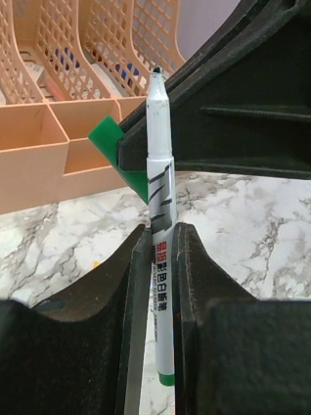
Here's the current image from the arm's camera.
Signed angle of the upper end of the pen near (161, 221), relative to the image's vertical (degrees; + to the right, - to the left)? -1
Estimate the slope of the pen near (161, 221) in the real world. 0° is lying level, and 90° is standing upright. 54°
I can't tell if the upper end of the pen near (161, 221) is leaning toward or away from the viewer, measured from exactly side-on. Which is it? Toward
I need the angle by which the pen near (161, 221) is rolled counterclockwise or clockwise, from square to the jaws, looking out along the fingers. 1° CCW
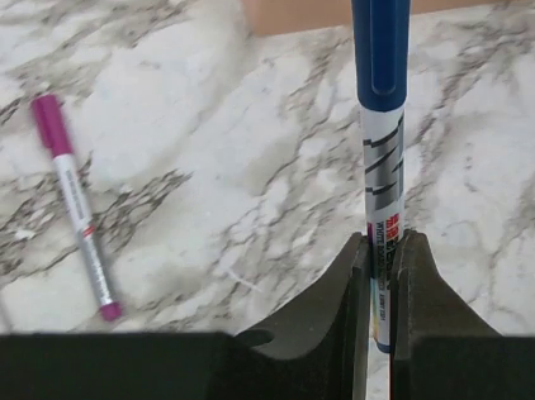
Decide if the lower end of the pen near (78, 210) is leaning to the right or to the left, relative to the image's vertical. Right
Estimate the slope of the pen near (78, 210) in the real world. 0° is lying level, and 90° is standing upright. 2°
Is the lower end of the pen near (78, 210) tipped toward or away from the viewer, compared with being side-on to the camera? Toward
